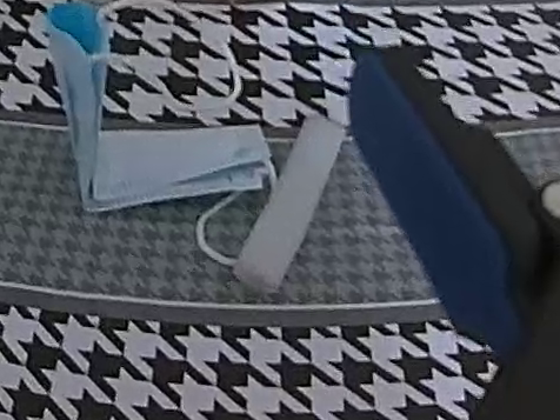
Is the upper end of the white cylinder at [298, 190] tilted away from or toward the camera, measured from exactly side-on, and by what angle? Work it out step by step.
Ends: upper [342, 91]; lower [250, 287]
Axis, lower to upper (right, down, forward): x=0.31, y=-0.68, z=0.66
Result: away from the camera by 45°
